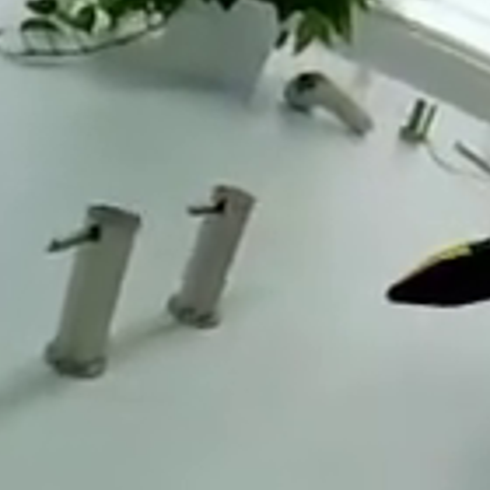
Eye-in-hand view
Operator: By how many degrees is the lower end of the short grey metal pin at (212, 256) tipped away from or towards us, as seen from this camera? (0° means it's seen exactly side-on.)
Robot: away by 21°
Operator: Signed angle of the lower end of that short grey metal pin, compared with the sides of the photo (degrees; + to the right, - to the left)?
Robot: -19
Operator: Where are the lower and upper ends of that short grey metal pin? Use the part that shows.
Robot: (188, 324) and (235, 188)
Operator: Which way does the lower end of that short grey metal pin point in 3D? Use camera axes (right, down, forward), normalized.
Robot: [-0.32, 0.89, 0.33]
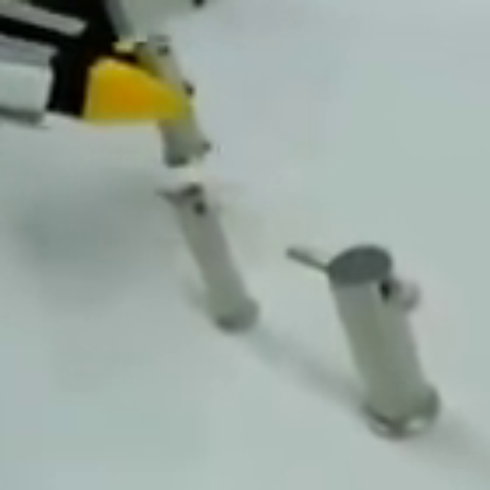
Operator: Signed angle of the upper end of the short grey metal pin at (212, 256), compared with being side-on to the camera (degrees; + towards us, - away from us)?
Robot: 34
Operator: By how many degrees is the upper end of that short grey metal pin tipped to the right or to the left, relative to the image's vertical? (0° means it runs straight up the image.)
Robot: left by 20°
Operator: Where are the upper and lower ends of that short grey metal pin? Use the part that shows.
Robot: (186, 183) and (240, 329)
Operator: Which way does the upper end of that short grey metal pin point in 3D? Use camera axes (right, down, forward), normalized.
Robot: [-0.26, -0.79, -0.55]
